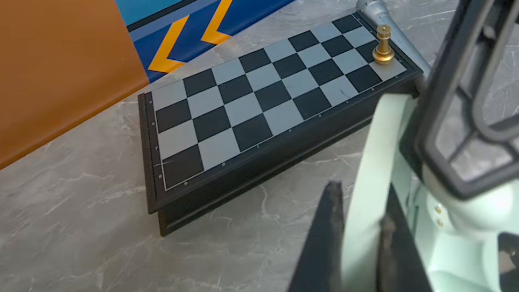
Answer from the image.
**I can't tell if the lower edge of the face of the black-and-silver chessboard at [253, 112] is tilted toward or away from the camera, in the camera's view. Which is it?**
Toward the camera.

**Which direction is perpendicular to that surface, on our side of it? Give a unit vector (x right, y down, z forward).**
x=-0.20, y=-0.61, z=-0.77

